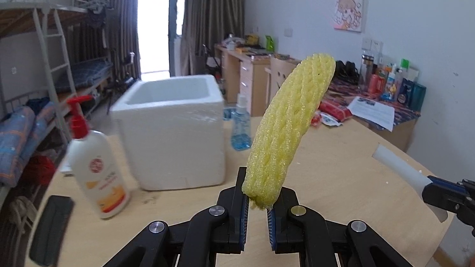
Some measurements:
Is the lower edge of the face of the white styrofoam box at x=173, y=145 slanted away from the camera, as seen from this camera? Yes
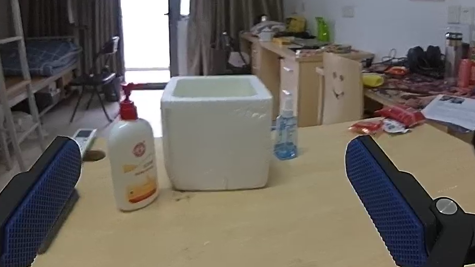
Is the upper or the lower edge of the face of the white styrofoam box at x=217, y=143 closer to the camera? Upper
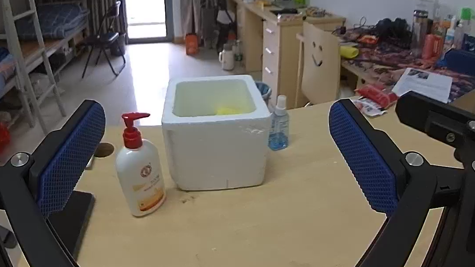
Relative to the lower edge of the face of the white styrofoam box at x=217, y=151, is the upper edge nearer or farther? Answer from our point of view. Nearer
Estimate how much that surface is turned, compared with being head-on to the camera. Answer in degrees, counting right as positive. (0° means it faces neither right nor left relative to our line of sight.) 7
